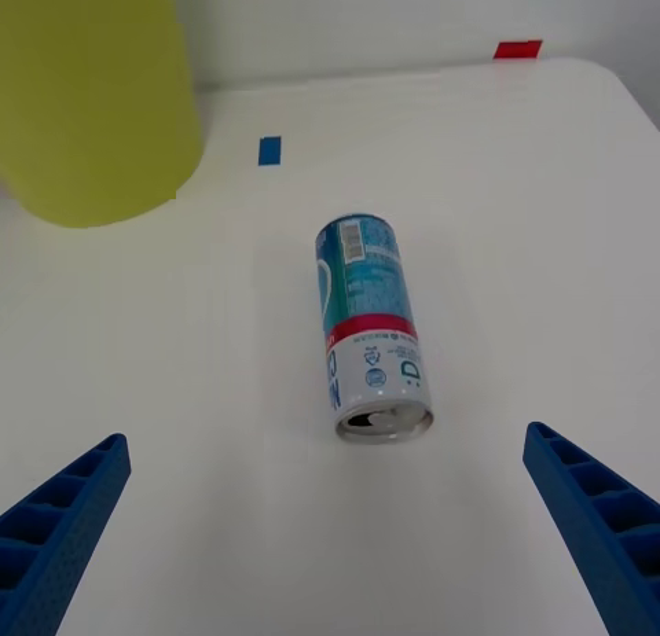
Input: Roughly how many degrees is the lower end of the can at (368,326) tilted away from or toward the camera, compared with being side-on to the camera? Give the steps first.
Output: Ends: lower (383,442); upper (352,214)
Axis, upper to lower (right, down, forward): x=0.08, y=0.85, z=-0.53
Result: 32° toward
